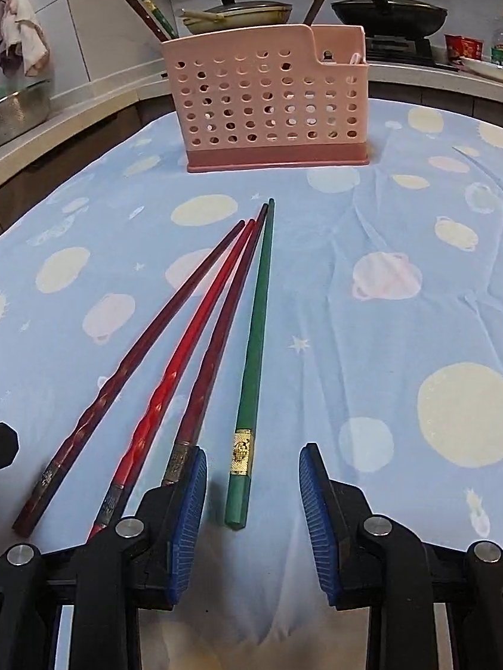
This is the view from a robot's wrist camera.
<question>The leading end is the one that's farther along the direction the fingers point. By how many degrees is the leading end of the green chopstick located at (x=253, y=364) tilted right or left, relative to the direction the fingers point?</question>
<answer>Right by 6°</answer>
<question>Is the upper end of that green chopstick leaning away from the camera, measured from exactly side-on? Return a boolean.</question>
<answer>True</answer>
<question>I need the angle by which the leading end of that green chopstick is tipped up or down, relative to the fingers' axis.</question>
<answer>Up by 37°</answer>
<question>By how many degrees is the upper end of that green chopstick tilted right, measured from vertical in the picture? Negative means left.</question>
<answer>7</answer>
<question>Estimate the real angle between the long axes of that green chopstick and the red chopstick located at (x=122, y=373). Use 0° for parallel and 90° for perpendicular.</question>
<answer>19°</answer>
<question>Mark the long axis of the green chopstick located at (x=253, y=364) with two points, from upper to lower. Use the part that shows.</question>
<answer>(x=272, y=198) and (x=234, y=529)</answer>
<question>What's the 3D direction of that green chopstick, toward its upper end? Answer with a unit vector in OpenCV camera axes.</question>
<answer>(0.09, -0.73, 0.68)</answer>
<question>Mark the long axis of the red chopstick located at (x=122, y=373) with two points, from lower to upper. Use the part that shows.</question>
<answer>(x=18, y=535) and (x=244, y=221)</answer>
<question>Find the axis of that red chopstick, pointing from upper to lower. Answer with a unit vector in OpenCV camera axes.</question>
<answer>(-0.41, 0.70, -0.58)</answer>
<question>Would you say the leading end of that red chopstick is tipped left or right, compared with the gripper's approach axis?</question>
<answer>Right</answer>
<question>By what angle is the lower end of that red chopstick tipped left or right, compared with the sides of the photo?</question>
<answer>Left by 36°</answer>
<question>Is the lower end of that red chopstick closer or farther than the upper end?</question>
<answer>Closer</answer>
